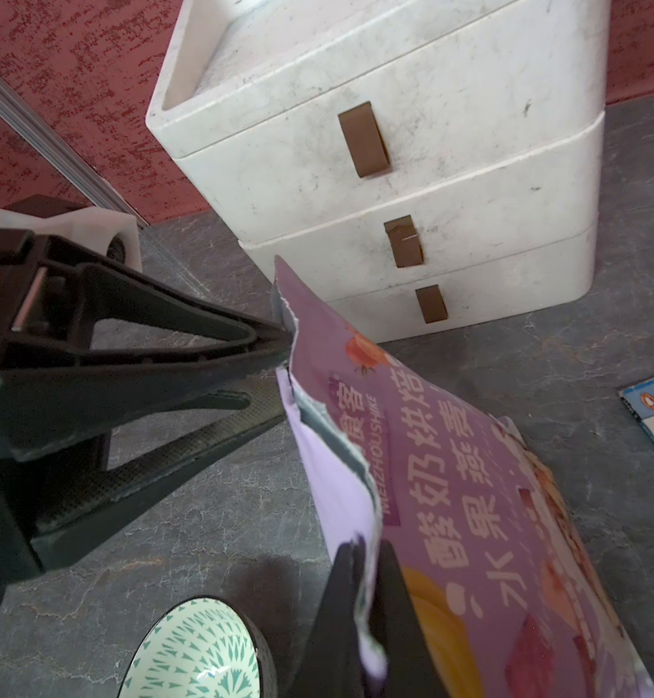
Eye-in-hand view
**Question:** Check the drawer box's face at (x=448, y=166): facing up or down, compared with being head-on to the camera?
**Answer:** Down.

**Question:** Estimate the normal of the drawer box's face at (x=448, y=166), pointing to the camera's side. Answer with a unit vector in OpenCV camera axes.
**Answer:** [-0.10, 0.83, -0.55]

